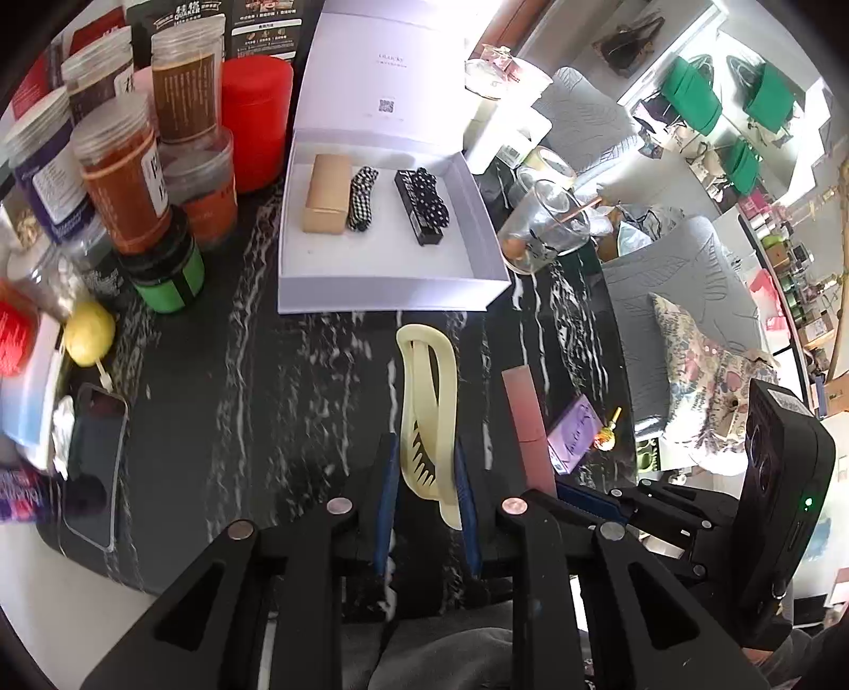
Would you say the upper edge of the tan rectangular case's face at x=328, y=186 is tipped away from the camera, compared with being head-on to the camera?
yes
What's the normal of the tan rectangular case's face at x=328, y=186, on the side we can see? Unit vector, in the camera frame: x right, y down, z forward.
(0.36, -0.35, -0.86)
